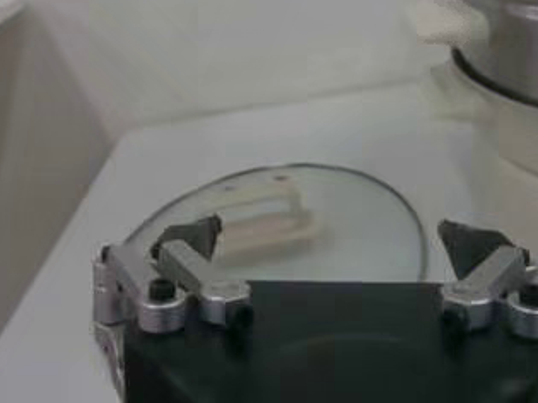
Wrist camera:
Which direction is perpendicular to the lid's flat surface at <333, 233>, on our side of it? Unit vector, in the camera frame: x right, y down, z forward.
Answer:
[-0.20, -0.79, -0.58]
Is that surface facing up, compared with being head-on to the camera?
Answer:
Yep.
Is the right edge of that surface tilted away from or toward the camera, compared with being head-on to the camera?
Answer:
Toward the camera.
